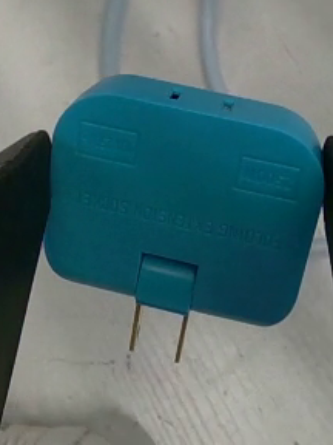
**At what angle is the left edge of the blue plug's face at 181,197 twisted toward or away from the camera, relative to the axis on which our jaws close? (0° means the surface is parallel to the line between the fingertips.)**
Away by 7°.

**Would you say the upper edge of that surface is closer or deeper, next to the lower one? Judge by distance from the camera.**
Closer.

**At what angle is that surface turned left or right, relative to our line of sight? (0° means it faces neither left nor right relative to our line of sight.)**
Left by 12°.

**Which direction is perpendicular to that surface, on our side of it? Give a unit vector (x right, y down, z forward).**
x=-0.20, y=0.47, z=-0.86

